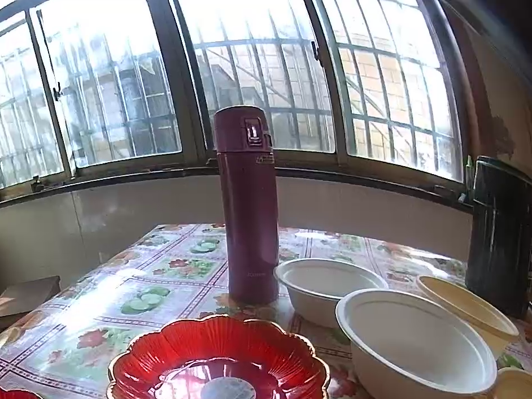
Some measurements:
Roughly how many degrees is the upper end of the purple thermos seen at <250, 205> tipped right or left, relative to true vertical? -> 0°.
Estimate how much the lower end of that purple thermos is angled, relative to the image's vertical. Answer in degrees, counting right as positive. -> 4
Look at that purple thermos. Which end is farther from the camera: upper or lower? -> Lower.
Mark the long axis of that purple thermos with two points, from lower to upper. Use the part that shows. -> <252, 307> and <237, 105>
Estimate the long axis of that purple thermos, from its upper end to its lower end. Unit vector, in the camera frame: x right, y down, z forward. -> x=0.00, y=0.98, z=0.18
